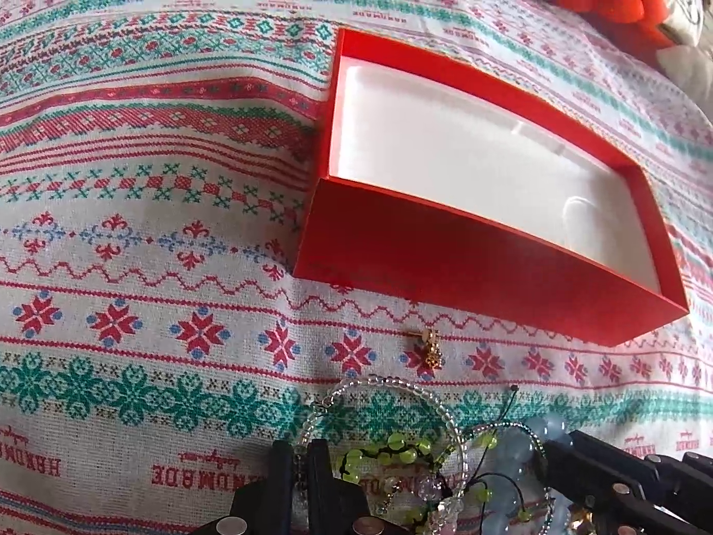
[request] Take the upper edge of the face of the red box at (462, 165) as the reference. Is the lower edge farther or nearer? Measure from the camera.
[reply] Nearer.
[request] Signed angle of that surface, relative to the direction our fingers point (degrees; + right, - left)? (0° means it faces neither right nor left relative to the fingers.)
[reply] 6
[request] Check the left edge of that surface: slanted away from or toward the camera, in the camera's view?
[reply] Toward.
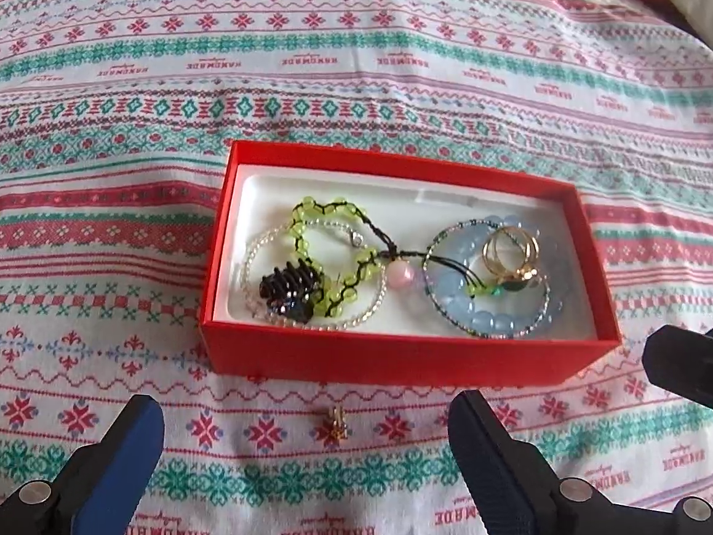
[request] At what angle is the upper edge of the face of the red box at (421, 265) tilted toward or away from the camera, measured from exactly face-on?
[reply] 31° away.
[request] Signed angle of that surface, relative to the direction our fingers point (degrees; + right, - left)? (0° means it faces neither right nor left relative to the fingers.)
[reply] 2
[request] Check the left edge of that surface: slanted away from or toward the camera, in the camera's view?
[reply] Toward.
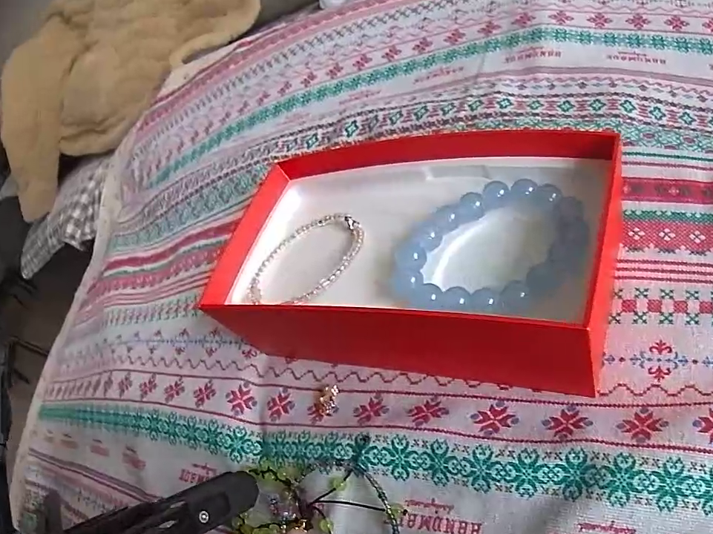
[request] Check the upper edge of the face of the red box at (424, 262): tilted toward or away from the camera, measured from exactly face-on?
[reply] Away.
